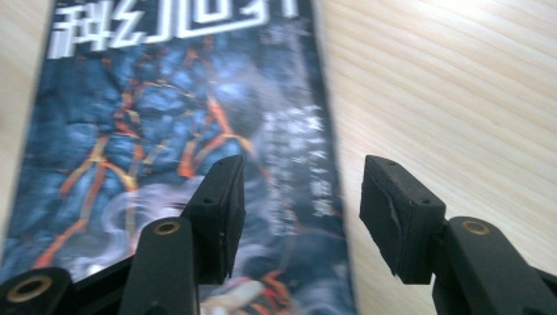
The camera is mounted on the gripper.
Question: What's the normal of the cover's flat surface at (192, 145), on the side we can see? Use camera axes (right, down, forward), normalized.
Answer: (-0.11, -0.28, -0.95)

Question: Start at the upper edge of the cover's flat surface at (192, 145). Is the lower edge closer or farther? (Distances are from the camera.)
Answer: Closer.

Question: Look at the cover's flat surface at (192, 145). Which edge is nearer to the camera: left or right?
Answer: The right edge.

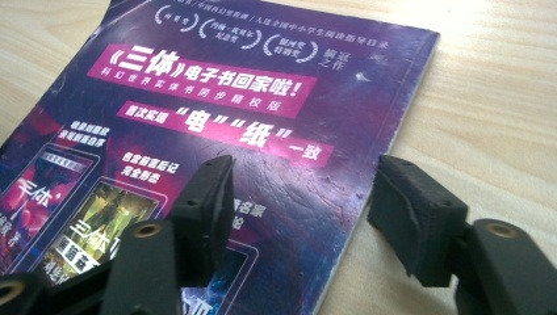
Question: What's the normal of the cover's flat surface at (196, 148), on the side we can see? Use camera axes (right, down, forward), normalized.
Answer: (-0.19, -0.42, -0.89)

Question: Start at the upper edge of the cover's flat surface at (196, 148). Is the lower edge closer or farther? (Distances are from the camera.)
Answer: Closer.

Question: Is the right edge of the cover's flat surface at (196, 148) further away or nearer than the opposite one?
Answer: Nearer.

